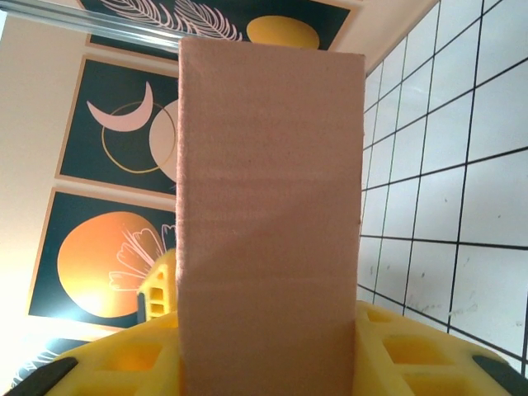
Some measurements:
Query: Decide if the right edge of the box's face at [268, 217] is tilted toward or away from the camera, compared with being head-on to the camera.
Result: away
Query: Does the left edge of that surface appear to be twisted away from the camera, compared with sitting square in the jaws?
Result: no
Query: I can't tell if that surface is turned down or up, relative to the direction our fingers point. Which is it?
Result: up
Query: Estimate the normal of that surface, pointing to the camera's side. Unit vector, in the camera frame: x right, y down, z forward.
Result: (0.16, 0.00, -0.99)
